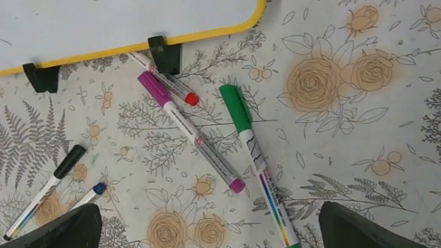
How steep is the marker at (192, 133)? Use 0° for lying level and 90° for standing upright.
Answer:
2 degrees
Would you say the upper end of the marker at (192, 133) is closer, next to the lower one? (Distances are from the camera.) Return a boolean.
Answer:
False
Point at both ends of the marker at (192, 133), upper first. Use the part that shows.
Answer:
(141, 74) and (241, 190)
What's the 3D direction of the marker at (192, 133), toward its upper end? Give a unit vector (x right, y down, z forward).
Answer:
[-0.62, -0.68, 0.39]
